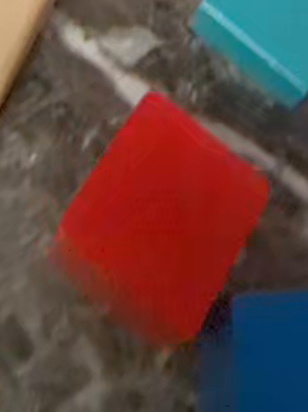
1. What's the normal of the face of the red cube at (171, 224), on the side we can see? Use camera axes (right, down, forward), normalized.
(0.14, -0.14, -0.98)
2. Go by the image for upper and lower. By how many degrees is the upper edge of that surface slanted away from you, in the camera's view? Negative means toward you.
7
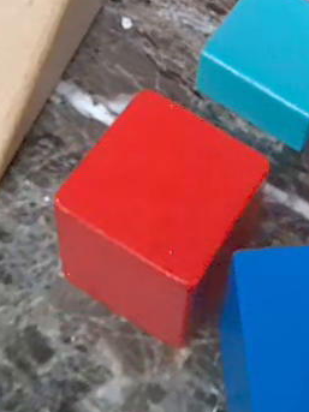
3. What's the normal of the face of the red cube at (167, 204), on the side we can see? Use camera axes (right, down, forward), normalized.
(0.02, -0.47, -0.88)
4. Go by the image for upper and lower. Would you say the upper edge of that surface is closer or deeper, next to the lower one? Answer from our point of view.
Deeper
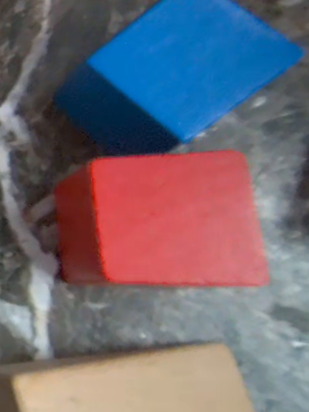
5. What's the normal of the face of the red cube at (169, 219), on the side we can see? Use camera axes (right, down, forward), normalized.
(0.37, -0.13, -0.92)
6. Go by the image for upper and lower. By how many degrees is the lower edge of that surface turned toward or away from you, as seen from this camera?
Toward by 7 deg
